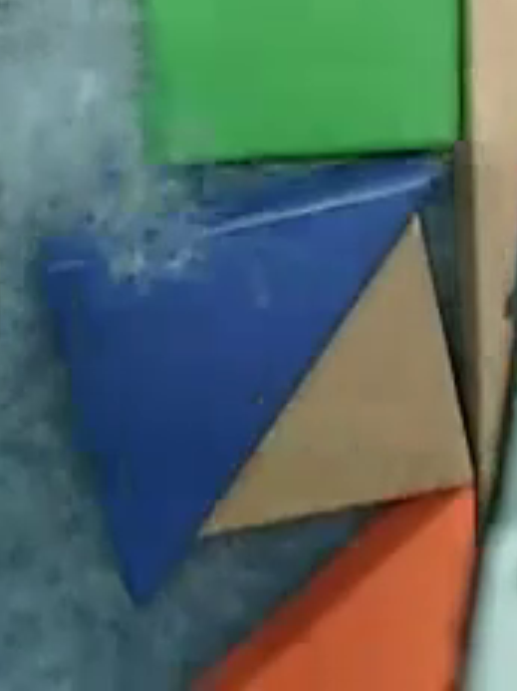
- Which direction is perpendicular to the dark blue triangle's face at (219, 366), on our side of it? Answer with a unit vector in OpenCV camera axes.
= x=0.11, y=0.45, z=-0.89
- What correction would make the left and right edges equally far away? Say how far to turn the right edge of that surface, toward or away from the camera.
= turn it 5° toward the camera
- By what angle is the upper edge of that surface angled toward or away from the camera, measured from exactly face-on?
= 28° toward
